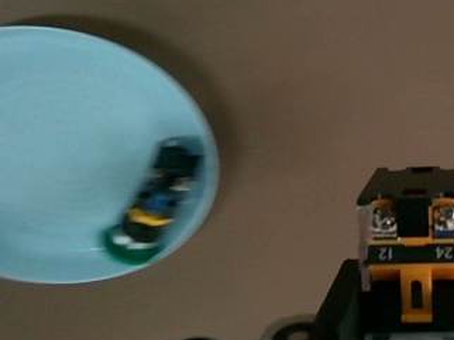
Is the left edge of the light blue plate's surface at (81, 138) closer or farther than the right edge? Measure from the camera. Farther.
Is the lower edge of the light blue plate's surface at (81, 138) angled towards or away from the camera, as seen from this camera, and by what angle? 29° away from the camera.
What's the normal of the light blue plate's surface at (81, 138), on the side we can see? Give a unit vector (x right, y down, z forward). [-0.14, 0.51, -0.85]
